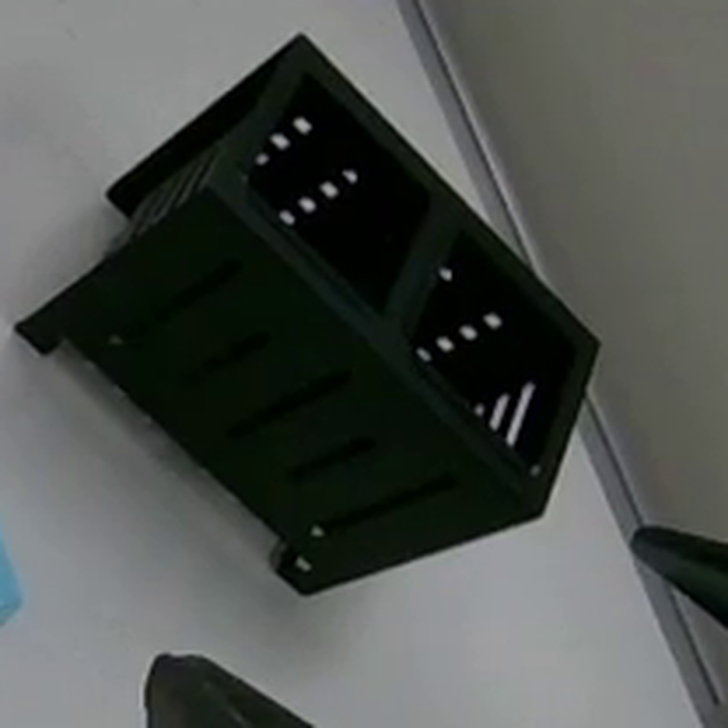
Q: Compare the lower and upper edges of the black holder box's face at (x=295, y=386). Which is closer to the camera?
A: the upper edge
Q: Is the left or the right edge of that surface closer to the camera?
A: the right edge
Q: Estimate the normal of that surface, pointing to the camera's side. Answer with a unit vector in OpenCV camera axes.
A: x=-0.28, y=0.65, z=-0.71
